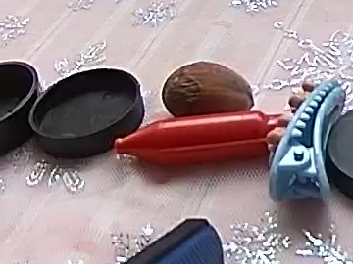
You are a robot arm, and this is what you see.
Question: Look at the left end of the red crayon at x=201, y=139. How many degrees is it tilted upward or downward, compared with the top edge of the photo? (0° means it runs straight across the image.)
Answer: 7 degrees down

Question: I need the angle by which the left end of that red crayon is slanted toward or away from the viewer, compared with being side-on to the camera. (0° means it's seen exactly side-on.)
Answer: 6 degrees away

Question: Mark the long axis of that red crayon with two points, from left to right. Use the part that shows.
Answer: x=115, y=149 and x=288, y=129

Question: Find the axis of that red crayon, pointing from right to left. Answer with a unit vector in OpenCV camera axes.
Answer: [-0.98, 0.12, 0.13]

